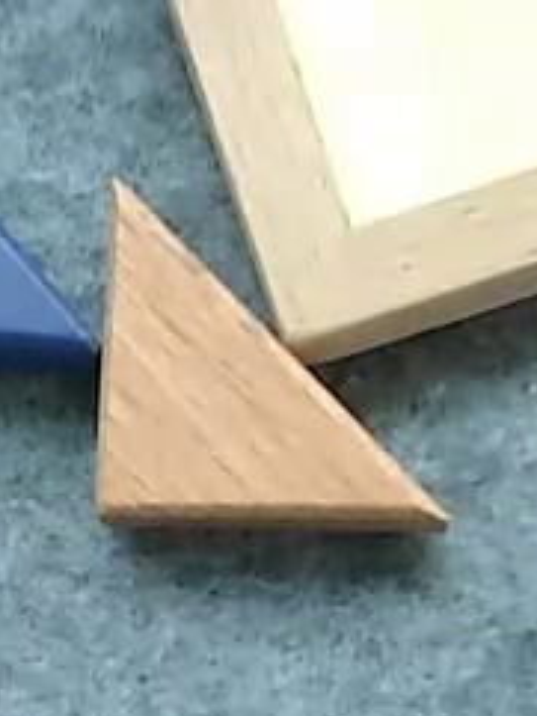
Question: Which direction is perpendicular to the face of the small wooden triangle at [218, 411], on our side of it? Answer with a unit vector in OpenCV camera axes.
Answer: x=-0.08, y=-0.31, z=-0.95

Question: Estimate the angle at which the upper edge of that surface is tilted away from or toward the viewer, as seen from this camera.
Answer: Away by 16°.

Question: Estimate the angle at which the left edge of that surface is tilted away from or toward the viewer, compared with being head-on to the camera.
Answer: Away by 7°.

